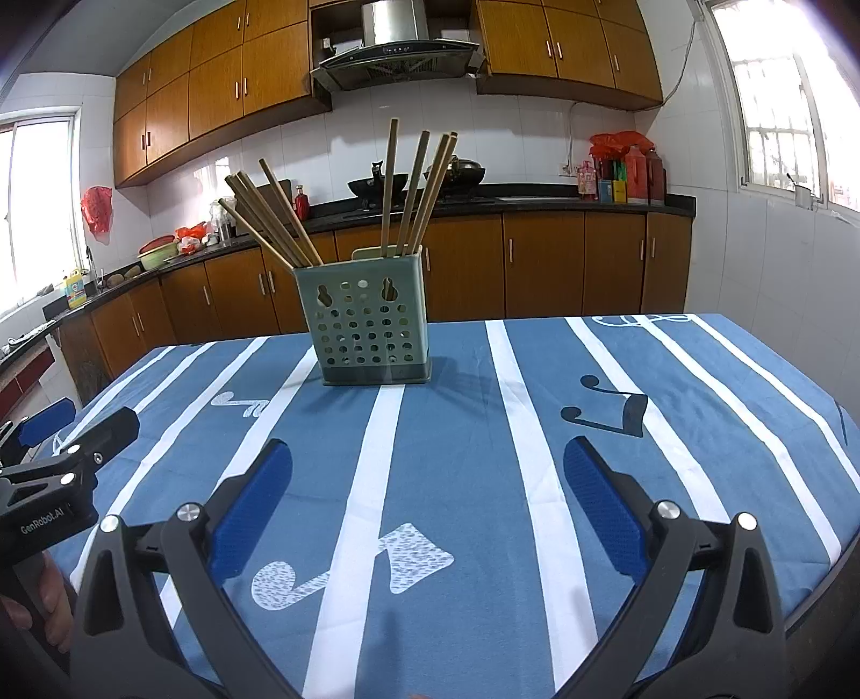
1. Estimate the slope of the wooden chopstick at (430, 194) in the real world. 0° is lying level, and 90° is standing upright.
64°
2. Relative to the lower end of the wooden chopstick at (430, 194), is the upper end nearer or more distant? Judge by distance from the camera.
nearer
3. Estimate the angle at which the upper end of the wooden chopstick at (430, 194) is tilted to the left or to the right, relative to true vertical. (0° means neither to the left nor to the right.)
22° to the right
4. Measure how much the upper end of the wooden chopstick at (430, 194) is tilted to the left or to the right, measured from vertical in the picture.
18° to the right
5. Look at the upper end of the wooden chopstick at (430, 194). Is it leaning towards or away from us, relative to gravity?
towards us
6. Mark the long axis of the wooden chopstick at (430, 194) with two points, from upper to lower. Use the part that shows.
(450, 135) and (411, 254)
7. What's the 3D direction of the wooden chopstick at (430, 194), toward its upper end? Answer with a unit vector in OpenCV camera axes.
(0.29, -0.71, -0.64)
